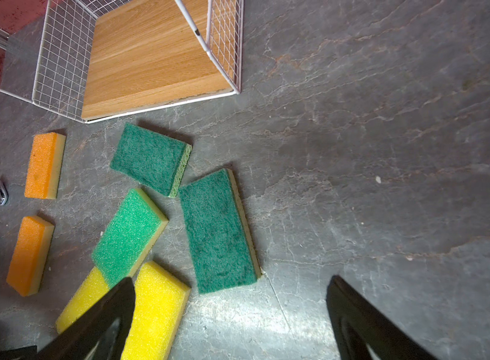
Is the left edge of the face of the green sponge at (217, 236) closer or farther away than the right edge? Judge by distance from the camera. Farther away.
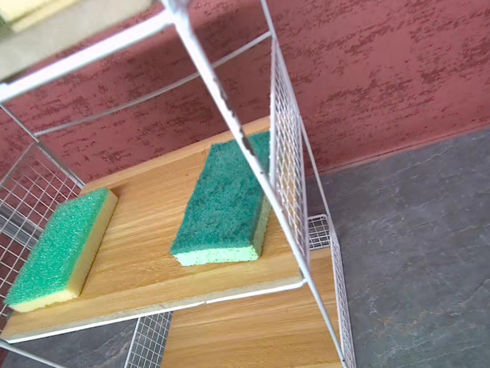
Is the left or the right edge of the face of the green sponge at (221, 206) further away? The left edge.
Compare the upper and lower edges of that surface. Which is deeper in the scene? The upper edge.
